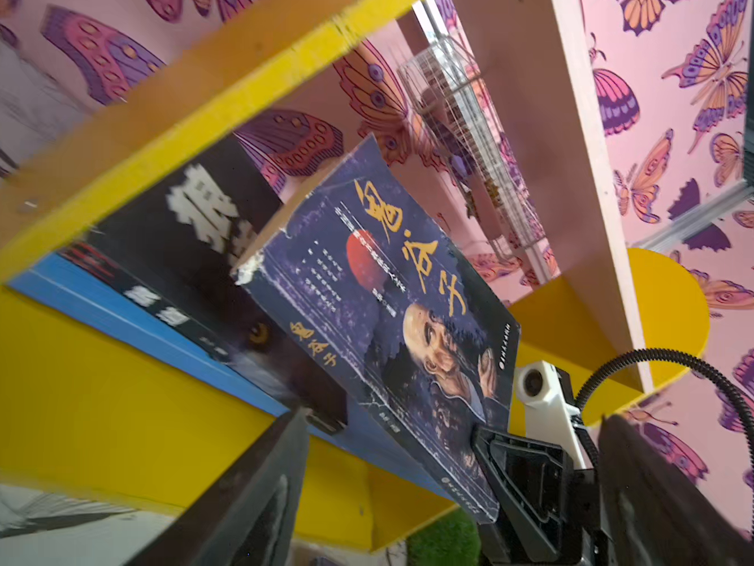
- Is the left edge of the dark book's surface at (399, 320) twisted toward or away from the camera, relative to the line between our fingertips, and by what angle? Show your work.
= Normal (right, down, forward): (0.73, -0.24, -0.64)
Line between the fingertips: (0.98, 0.01, -0.18)
Result: toward by 56°
